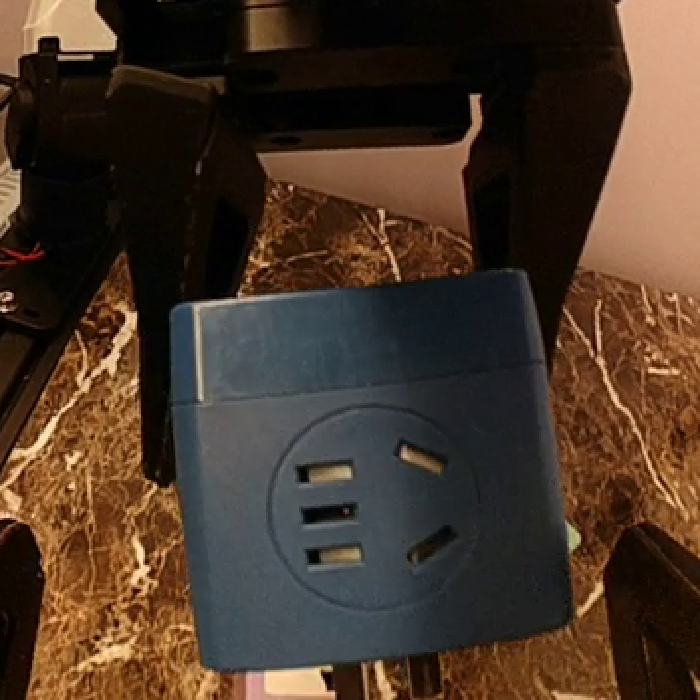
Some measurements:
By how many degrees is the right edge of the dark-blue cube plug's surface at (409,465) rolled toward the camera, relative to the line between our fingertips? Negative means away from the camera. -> 0
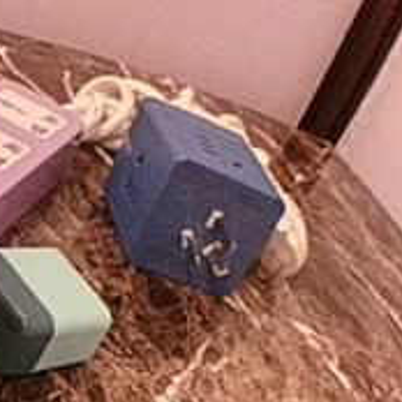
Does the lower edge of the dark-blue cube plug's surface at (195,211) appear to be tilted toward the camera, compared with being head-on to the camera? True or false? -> False.
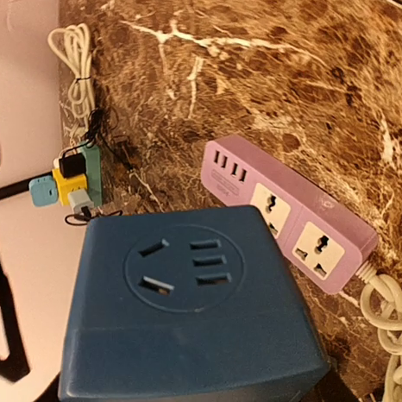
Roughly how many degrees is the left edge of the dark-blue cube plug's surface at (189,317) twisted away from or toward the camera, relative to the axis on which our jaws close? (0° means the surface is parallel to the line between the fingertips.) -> 1 degree toward the camera.
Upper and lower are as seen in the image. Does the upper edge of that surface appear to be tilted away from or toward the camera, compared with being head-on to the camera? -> Away from the camera.
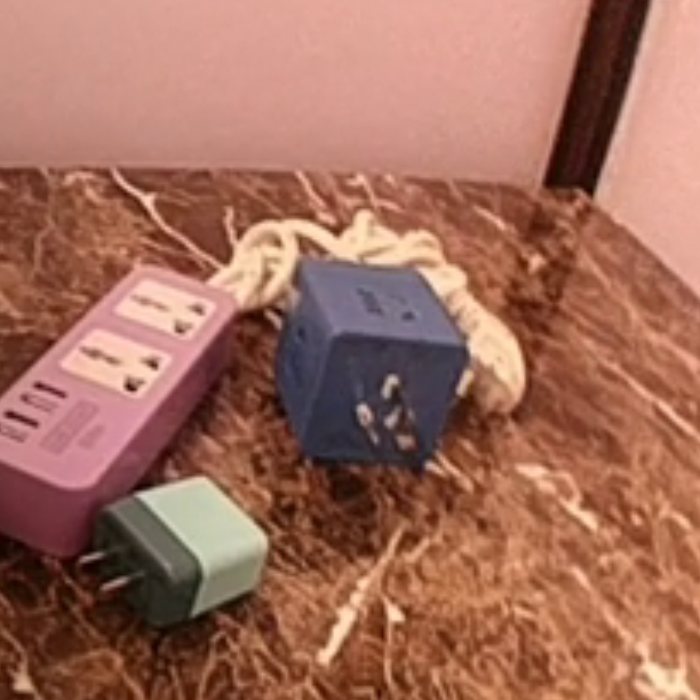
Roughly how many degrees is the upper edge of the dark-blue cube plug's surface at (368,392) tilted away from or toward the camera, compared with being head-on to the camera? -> 35 degrees toward the camera.
